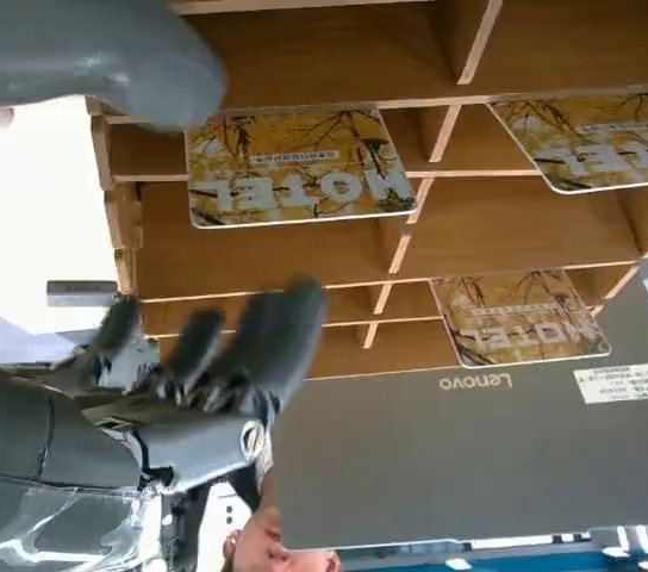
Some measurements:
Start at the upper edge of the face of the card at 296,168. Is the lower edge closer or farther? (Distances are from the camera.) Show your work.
Normal (right, down, forward): x=0.13, y=-0.57, z=-0.81
Result: closer
